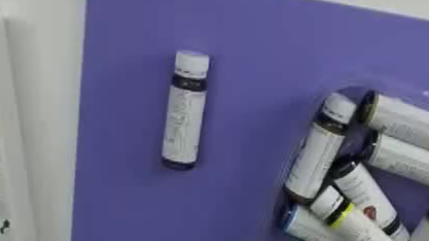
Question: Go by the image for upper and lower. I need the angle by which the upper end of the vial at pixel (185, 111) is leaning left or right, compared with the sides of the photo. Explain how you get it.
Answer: Ends: upper (193, 51); lower (178, 169)
Result: Right by 7 deg

